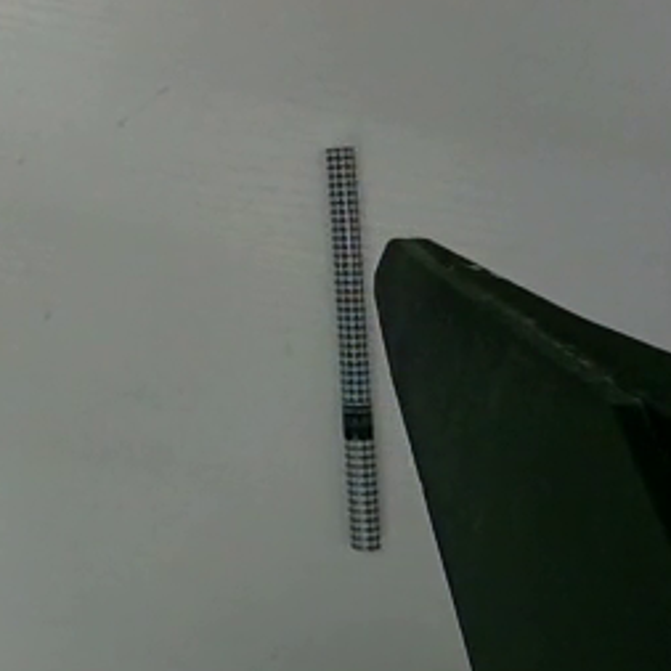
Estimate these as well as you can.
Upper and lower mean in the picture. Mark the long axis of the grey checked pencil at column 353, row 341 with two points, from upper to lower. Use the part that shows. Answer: column 341, row 146 and column 365, row 550
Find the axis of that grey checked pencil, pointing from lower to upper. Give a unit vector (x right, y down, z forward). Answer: x=-0.04, y=-0.99, z=-0.13
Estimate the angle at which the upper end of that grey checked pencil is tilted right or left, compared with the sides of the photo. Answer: left by 4°
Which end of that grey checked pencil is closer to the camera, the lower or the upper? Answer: upper
